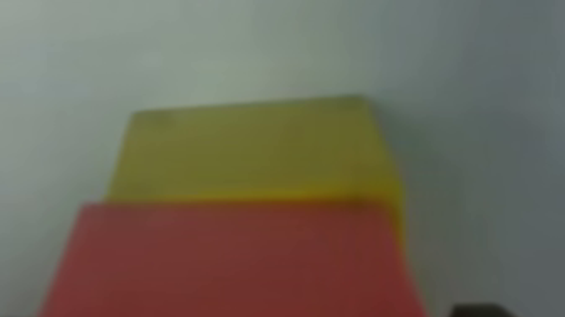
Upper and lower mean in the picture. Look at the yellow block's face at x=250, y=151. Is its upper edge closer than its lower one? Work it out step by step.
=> Normal (right, down, forward): (-0.04, -0.90, -0.43)
Result: no
